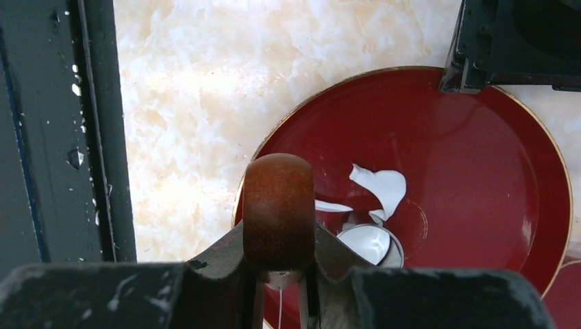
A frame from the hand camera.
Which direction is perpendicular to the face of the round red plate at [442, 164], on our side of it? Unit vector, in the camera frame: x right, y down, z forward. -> (-0.01, 0.24, -0.97)
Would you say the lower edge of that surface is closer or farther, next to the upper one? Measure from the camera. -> Farther.
